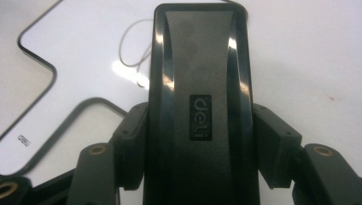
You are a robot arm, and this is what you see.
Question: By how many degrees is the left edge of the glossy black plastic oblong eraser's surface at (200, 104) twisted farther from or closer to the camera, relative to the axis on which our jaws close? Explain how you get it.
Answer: Normal (right, down, forward): x=-0.06, y=-0.20, z=-0.98
Line between the fingertips: x=1.00, y=0.01, z=0.01
Result: 4° farther.

